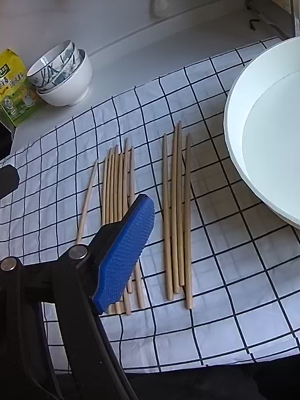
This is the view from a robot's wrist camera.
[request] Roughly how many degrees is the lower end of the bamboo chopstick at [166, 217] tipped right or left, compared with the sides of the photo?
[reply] 2 degrees right
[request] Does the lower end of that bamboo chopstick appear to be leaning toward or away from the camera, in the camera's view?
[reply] toward the camera
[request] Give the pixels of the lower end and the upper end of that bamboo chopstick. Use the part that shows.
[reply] [171, 300] and [166, 134]
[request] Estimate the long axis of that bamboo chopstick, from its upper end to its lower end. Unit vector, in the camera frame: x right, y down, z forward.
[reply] [-0.03, 0.91, -0.40]
